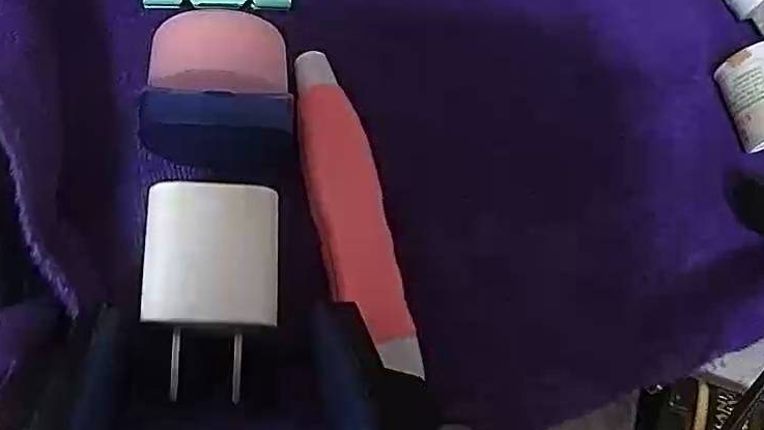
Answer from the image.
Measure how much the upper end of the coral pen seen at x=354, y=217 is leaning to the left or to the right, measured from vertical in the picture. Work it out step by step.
Ends: upper x=302, y=54; lower x=400, y=381
Result: to the left by 17 deg

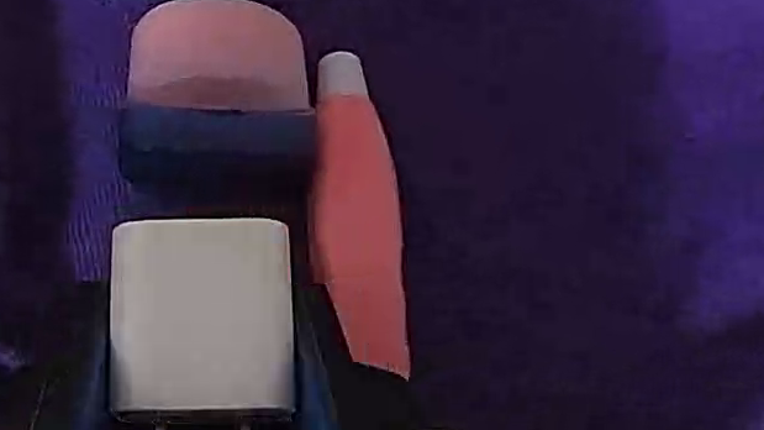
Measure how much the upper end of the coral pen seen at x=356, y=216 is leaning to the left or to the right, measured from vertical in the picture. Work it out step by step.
Ends: upper x=334, y=52; lower x=374, y=380
Result: to the left by 7 deg

